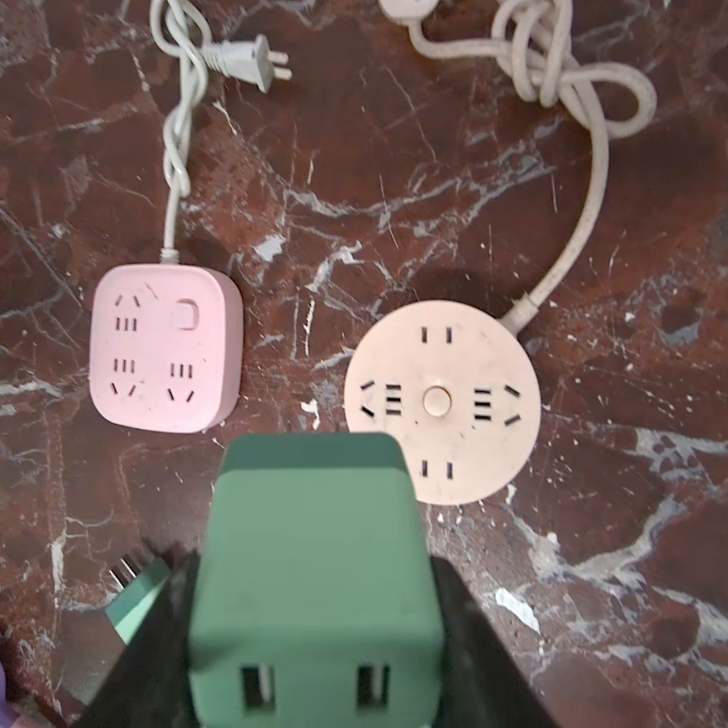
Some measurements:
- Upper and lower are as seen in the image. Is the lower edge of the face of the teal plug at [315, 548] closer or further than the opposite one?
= closer
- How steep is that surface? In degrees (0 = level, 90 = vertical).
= 62 deg
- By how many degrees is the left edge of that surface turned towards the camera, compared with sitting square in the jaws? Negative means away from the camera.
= -2
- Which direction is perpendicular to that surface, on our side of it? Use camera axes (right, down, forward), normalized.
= x=0.03, y=-0.83, z=-0.56
